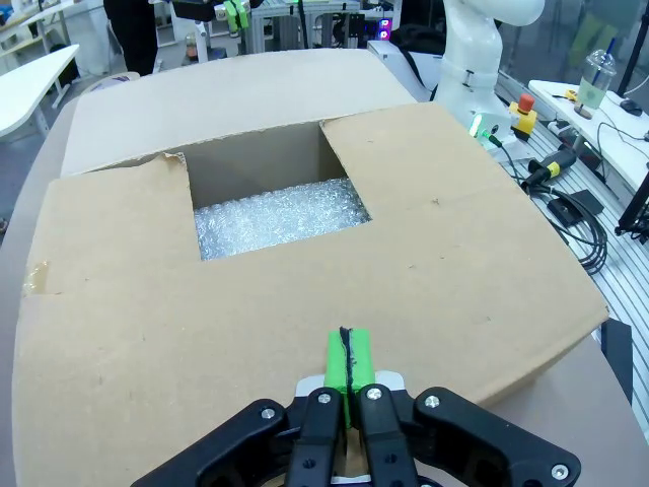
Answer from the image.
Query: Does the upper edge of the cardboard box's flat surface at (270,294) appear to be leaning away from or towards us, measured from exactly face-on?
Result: away
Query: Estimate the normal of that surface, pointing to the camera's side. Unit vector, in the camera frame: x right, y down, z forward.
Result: [0.02, -0.66, -0.75]
